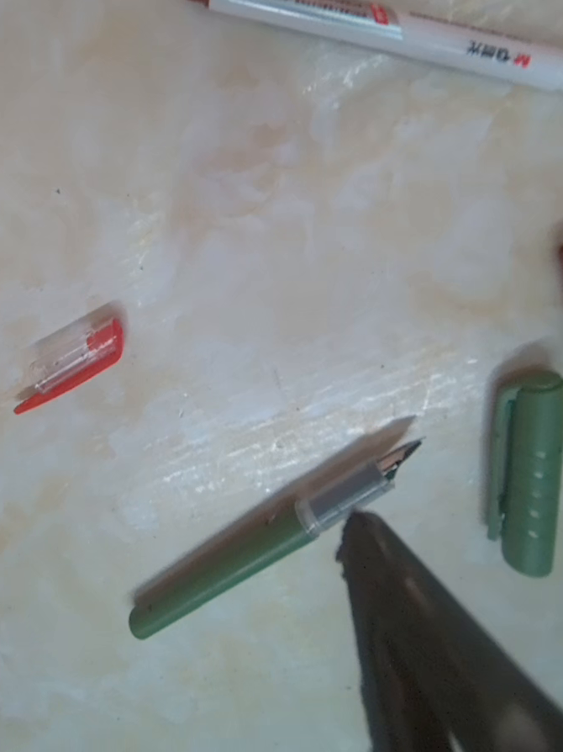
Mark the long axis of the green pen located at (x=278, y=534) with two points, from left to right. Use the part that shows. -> (x=129, y=626) and (x=424, y=445)
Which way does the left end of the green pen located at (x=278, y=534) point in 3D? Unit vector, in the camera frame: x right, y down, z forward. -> x=-0.79, y=0.54, z=0.28
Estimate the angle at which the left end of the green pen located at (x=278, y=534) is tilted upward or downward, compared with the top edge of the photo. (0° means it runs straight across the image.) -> 31 degrees downward
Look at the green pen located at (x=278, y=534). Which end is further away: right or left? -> the left end
